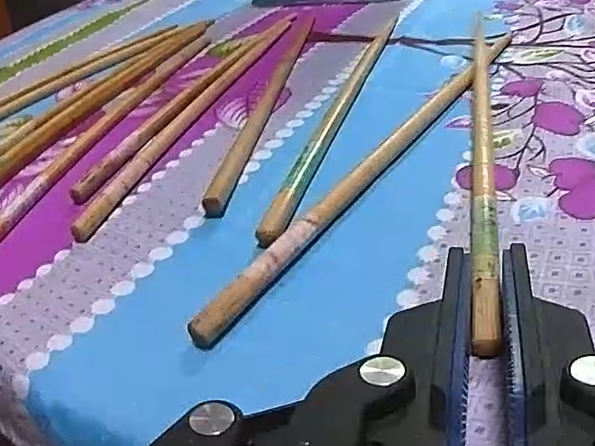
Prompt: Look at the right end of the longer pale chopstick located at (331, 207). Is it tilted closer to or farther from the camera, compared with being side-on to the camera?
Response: farther

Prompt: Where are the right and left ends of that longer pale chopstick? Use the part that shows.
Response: (474, 71) and (192, 343)

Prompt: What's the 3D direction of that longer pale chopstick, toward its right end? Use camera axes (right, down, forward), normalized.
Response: [0.59, -0.55, 0.59]

